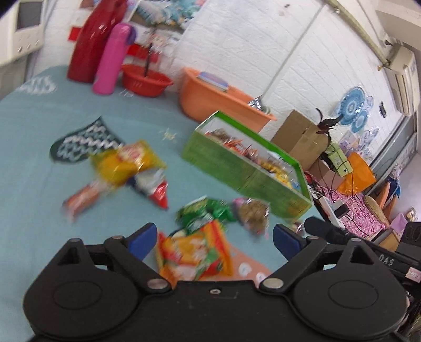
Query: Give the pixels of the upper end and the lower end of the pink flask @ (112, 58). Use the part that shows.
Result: (127, 23) and (100, 94)
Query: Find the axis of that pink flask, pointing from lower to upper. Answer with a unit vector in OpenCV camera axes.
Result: [0.47, -0.72, -0.50]
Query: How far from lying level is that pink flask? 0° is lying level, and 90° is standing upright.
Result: 89 deg.
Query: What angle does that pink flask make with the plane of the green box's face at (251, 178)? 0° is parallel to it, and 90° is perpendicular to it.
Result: 1 deg.
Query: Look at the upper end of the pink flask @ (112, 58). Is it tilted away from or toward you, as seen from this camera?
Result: Toward.
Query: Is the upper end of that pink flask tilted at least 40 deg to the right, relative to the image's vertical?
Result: No.
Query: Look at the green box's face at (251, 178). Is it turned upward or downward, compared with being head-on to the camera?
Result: Down.
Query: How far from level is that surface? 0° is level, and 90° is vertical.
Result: 89 deg.
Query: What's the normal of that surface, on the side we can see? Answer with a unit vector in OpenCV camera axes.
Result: [-0.25, 0.46, -0.85]
